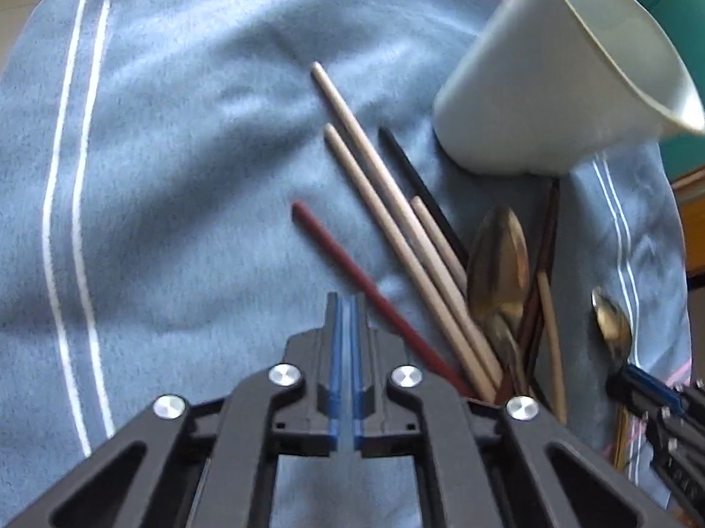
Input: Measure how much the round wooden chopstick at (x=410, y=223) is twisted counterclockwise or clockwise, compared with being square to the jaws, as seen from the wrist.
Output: counterclockwise by 32°
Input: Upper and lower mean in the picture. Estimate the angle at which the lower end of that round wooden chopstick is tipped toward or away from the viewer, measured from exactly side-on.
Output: away from the viewer by 2°
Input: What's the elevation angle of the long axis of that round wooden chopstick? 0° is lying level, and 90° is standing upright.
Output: 1°
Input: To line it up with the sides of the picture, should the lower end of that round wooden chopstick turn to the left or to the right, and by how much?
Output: turn it to the left by 30°
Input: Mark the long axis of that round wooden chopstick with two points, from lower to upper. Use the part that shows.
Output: (x=500, y=385) and (x=312, y=64)
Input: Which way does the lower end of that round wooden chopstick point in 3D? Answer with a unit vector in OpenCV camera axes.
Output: [0.50, 0.86, 0.04]
